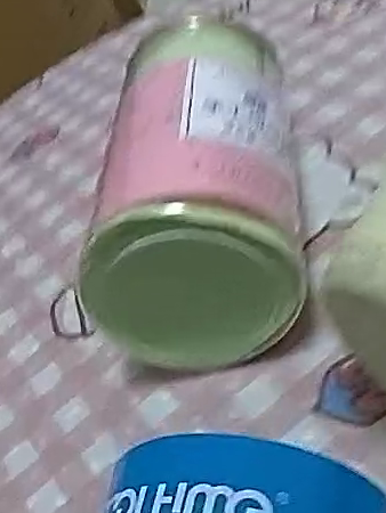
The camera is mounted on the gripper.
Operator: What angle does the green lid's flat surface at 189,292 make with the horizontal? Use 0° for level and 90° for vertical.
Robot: 86°
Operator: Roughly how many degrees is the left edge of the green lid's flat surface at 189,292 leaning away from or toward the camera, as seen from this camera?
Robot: Away by 4°
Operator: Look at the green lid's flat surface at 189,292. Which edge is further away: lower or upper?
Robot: Lower
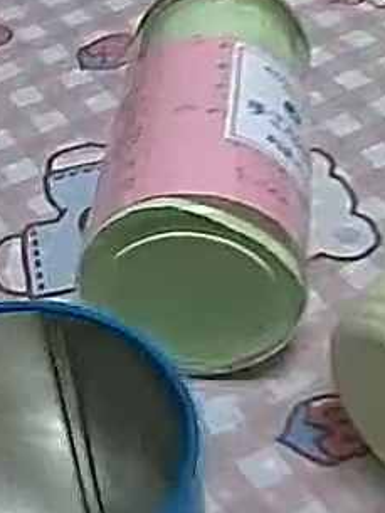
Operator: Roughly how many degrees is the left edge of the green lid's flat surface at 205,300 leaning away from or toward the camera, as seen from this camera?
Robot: Away by 5°
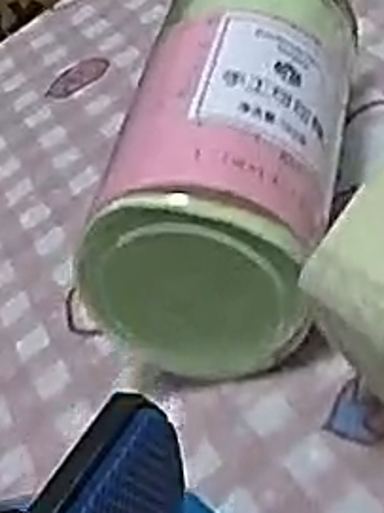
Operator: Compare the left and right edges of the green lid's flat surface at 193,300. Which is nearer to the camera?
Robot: Right
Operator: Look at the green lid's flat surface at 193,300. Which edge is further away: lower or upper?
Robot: Lower
